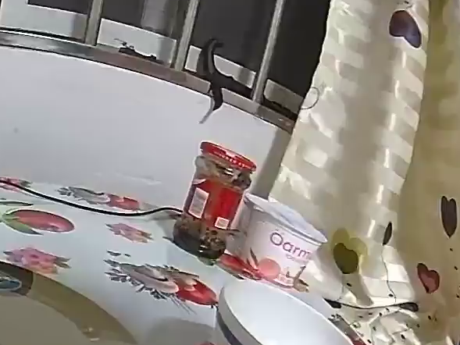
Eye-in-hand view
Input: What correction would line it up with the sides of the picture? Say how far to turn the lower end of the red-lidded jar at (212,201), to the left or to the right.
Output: Turn it 17 deg right.
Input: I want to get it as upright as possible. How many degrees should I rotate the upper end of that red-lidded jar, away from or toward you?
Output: 0 deg.
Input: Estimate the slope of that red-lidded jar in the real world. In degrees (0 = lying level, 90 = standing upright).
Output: 88 deg.
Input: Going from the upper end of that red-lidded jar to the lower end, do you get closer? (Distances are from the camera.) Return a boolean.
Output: False
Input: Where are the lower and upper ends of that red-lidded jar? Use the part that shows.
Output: (195,255) and (228,148)
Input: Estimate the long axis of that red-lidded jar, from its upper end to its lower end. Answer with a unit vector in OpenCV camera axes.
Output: x=-0.34, y=0.93, z=0.11
